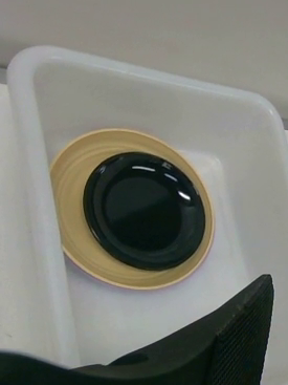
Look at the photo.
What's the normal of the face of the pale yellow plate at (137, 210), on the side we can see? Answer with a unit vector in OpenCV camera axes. (0.40, -0.36, -0.84)
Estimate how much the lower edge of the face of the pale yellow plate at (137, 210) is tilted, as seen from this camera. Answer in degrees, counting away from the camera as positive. -21
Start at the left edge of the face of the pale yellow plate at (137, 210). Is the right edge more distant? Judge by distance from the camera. Yep.
